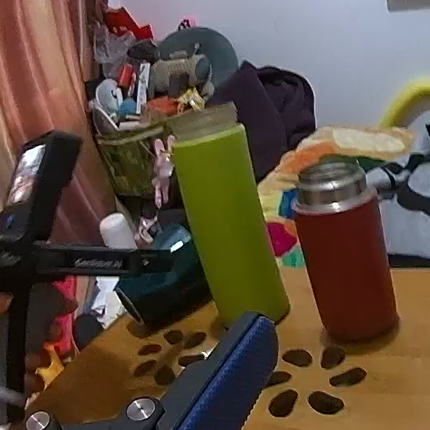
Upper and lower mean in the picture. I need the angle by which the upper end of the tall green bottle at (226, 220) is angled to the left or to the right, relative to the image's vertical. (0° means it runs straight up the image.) to the left by 18°
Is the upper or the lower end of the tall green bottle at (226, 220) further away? the lower end
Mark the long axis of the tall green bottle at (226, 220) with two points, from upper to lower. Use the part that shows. (197, 110) and (266, 327)
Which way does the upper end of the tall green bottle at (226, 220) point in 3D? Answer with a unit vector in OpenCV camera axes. [-0.30, -0.91, -0.29]
